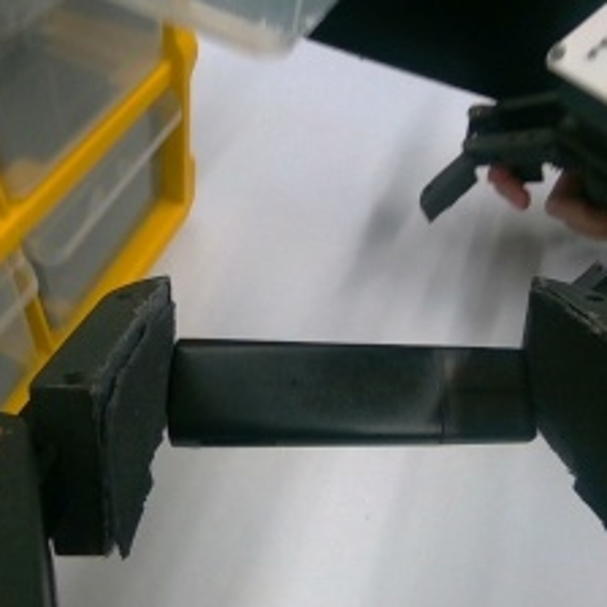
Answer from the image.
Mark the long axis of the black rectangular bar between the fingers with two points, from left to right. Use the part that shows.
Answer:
169,394 and 530,397
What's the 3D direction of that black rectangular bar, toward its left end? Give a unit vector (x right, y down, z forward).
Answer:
[-1.00, -0.01, -0.03]
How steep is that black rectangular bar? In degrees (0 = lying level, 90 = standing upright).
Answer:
7°.
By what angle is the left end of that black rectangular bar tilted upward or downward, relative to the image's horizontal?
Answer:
0°.
